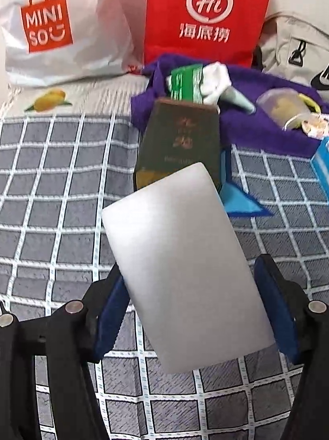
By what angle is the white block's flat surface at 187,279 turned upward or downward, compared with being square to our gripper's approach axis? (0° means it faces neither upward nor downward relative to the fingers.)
25 deg up
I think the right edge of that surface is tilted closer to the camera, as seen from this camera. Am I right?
yes
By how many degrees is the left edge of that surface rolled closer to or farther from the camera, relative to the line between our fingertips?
7 deg farther
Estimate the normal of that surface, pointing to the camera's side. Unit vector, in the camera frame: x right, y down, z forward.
(-0.23, -0.07, -0.97)
